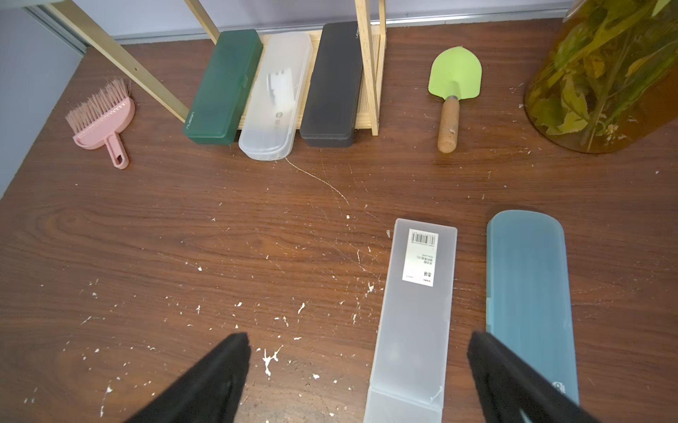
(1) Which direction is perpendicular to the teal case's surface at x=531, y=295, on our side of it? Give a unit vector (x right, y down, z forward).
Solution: x=-0.22, y=-0.36, z=-0.91
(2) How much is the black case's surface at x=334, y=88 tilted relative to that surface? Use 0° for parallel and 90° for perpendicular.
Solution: 3°
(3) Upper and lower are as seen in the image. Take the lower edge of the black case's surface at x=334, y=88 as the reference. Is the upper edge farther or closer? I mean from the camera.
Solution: farther
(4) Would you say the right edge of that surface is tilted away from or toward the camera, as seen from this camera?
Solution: toward
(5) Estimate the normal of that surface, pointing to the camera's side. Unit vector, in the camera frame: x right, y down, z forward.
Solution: x=-0.17, y=-0.38, z=-0.91
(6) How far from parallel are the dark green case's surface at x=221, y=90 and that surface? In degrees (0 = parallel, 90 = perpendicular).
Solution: 2°
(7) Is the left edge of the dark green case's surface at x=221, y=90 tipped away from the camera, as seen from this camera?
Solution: yes
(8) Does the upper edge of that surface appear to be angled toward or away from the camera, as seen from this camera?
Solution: away
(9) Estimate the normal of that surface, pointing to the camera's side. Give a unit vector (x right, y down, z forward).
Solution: x=-0.18, y=-0.36, z=-0.92
